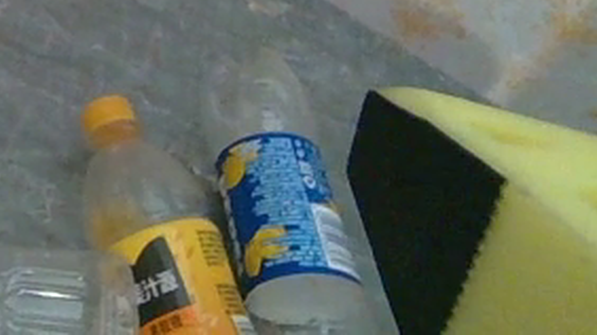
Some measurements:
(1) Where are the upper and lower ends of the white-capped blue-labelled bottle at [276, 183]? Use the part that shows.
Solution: [247, 53] and [309, 331]
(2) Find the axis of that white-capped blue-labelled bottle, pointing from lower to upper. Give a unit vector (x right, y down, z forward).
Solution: x=-0.15, y=-0.83, z=0.54
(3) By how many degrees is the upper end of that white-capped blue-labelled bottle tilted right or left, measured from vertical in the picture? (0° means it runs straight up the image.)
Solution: Left by 12°.
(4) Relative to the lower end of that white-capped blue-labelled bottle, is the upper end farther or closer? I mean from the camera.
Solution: Farther.
